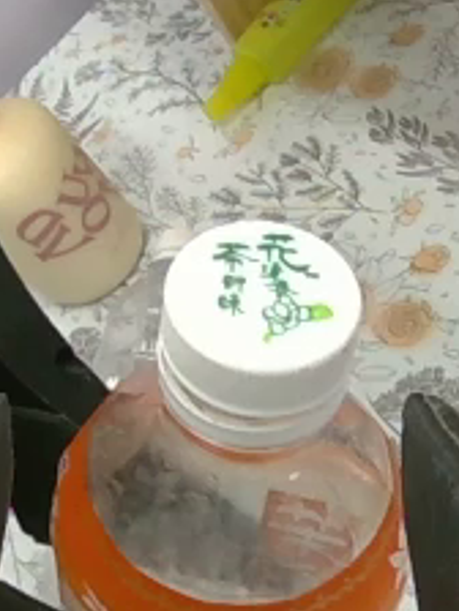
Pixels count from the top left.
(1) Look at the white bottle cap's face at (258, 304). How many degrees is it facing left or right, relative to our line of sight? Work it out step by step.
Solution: Normal (right, down, forward): (0.07, -0.56, -0.83)
Result: right by 6 degrees
